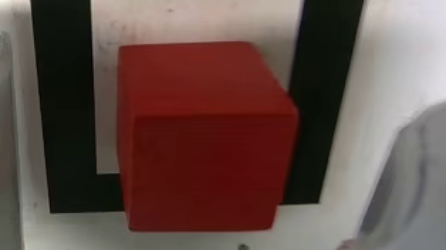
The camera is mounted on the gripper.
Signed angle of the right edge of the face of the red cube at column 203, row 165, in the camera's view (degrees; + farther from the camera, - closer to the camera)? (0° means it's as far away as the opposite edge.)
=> 15
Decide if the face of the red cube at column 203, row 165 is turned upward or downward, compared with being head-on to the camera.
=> down
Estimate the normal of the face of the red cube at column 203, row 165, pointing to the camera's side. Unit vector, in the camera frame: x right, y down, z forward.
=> [0.24, 0.54, -0.81]
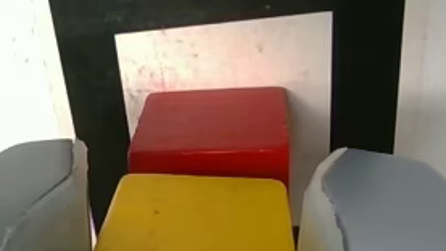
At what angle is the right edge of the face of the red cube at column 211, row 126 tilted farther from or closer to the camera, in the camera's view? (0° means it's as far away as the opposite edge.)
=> 5 deg closer
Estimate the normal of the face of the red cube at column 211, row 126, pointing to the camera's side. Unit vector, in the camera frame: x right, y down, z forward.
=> [-0.03, -0.91, -0.40]
